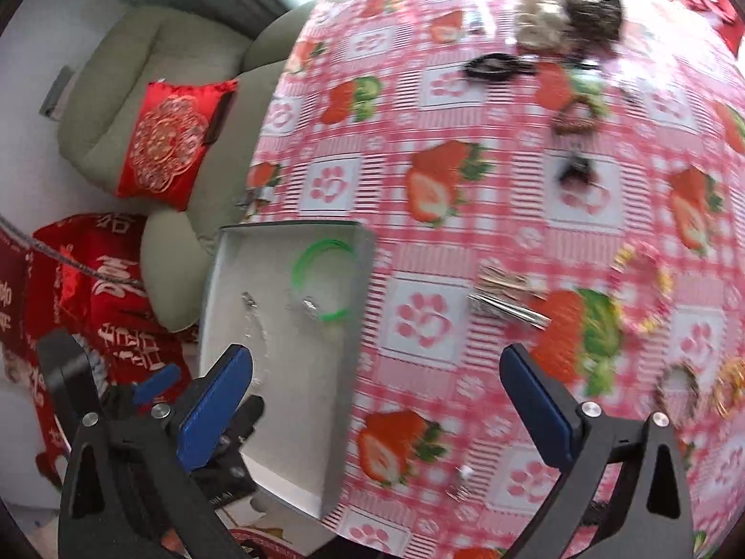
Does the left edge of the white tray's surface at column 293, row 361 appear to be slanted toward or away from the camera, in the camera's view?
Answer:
Away
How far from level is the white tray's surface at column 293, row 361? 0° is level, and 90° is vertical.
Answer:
0°
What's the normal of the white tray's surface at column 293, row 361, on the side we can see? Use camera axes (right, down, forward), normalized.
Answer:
x=-0.44, y=-0.14, z=-0.89
